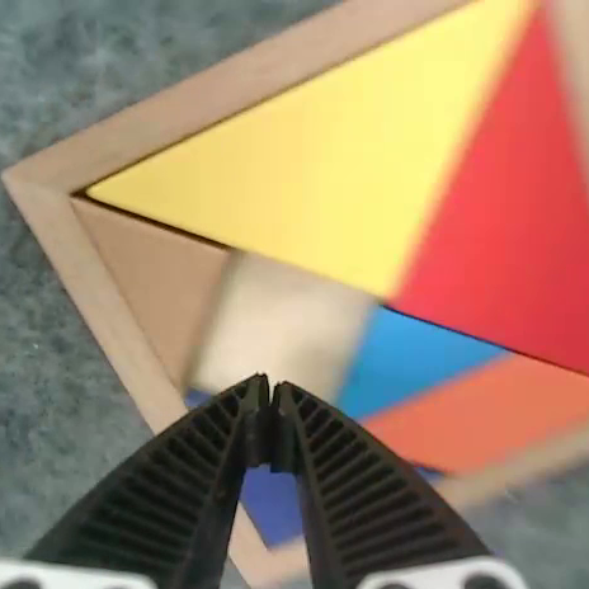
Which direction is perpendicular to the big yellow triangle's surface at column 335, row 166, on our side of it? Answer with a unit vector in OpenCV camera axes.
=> x=0.03, y=0.26, z=-0.97
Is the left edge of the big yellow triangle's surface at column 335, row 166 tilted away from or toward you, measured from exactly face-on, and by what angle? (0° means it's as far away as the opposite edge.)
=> Toward by 6 degrees
